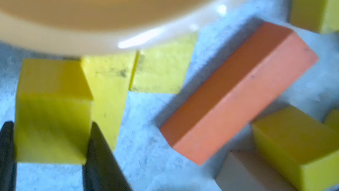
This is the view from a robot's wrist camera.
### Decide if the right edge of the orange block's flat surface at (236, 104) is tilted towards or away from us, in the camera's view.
Away from us.

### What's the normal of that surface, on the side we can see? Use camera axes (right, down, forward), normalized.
[0.48, 0.59, -0.65]

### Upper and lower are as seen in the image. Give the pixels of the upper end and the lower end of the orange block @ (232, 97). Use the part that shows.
(293, 30) and (179, 154)

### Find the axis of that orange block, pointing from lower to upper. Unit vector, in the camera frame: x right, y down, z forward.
[0.63, -0.75, -0.18]

